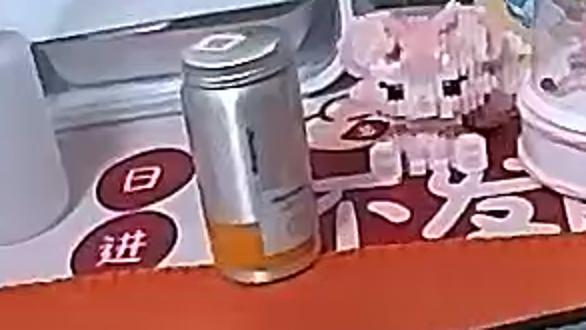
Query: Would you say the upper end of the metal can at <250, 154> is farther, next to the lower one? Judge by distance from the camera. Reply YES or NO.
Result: NO
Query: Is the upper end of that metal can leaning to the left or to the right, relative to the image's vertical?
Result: Left
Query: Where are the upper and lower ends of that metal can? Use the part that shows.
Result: <228, 29> and <275, 280>
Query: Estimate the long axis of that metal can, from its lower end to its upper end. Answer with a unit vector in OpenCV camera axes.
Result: (-0.17, -0.91, -0.37)
